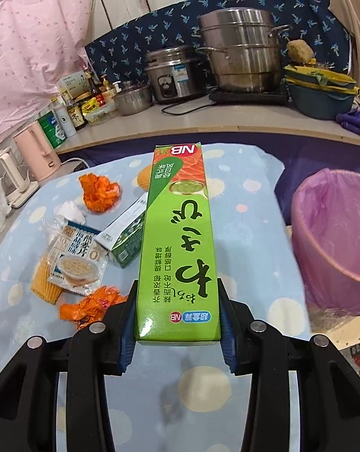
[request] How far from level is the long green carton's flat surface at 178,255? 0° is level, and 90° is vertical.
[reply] 12°
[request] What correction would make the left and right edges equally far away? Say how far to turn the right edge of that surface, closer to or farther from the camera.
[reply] turn it 4° farther from the camera
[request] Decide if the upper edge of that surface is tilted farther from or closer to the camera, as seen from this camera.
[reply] farther
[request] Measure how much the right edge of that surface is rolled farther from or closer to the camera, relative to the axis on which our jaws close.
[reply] 4° closer
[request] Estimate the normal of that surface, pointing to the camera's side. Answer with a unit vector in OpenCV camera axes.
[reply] (-0.06, -0.59, -0.81)
